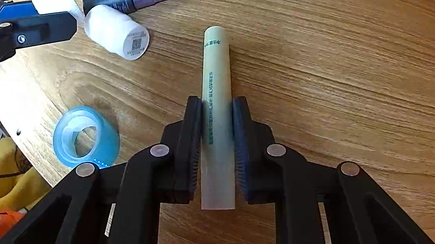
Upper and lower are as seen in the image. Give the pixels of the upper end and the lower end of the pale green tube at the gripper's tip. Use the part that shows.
(x=216, y=26) and (x=218, y=209)

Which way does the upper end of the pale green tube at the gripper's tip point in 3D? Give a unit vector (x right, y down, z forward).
[-0.01, -0.93, 0.36]

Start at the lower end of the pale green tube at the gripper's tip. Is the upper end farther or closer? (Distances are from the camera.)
Farther.

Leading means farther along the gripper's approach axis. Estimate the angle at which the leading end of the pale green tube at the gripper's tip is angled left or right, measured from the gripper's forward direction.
0°.

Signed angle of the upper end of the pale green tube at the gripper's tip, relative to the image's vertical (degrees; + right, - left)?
-1

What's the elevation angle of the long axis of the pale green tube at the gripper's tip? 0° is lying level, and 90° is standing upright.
0°.

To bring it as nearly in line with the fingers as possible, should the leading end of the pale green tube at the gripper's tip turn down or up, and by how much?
Turn it 36° down.

